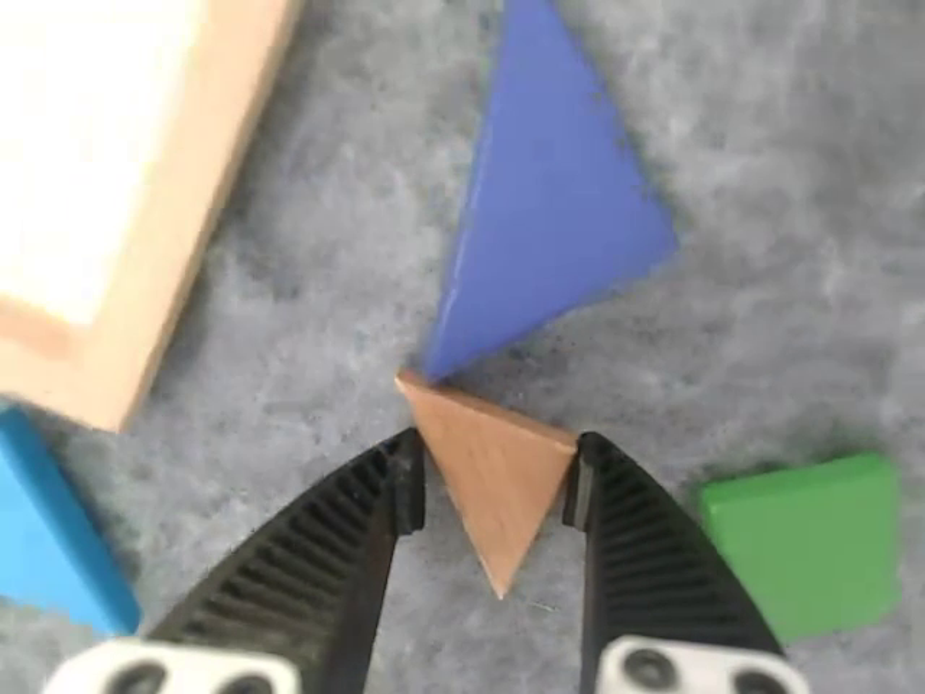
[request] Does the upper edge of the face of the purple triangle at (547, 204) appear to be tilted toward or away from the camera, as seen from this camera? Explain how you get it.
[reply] Normal (right, down, forward): (0.04, 0.35, -0.94)
Result: Toward.
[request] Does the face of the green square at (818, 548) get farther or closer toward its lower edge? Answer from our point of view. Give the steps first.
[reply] Normal (right, down, forward): (0.12, 0.37, -0.92)
Result: Farther.
